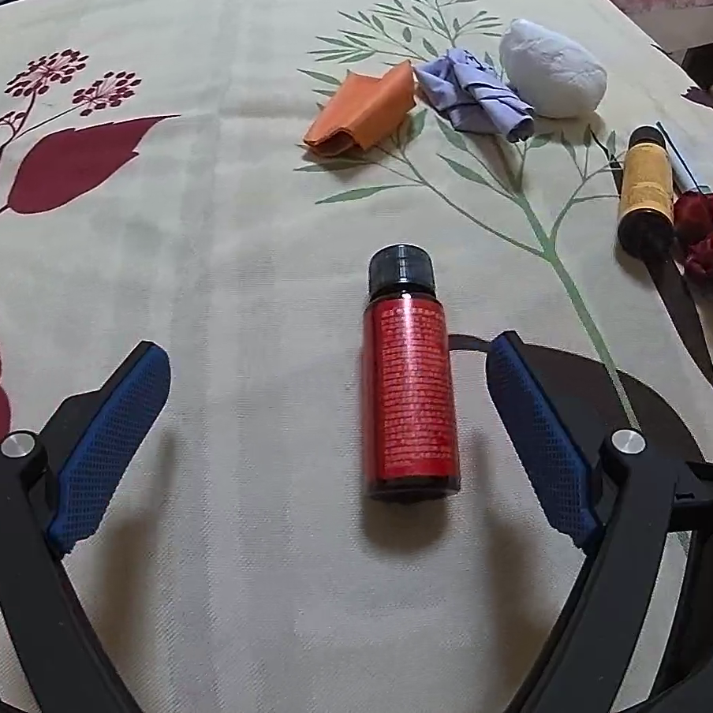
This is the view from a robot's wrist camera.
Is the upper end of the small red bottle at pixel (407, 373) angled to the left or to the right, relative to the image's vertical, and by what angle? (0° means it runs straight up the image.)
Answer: Left by 3°
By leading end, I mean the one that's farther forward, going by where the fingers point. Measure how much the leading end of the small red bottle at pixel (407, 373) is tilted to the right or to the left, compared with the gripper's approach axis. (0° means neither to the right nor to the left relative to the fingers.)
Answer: Right by 2°
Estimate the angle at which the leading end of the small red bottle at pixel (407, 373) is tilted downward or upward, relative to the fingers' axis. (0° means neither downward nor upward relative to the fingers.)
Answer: Up by 33°
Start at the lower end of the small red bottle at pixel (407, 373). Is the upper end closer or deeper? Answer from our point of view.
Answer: Deeper
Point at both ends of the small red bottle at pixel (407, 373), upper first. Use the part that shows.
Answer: (398, 244) and (412, 501)
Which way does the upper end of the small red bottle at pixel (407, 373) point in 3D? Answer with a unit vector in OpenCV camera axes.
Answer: (-0.01, -0.91, 0.42)
